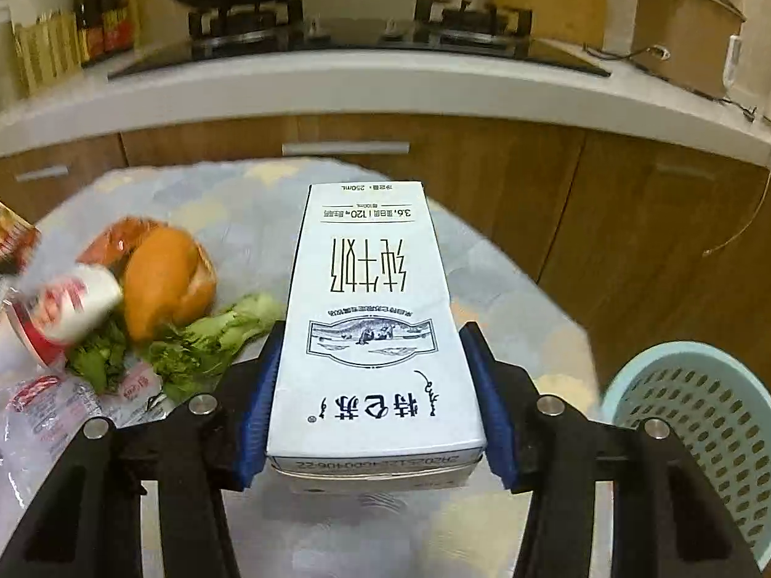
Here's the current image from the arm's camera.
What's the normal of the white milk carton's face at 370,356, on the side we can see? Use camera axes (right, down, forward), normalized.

[0.02, -0.74, -0.68]

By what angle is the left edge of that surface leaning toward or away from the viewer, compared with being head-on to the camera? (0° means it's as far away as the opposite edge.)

0 degrees

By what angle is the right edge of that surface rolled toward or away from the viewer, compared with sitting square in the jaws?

0 degrees

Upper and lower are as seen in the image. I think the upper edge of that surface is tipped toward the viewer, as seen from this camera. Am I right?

no

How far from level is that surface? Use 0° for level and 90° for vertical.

6 degrees

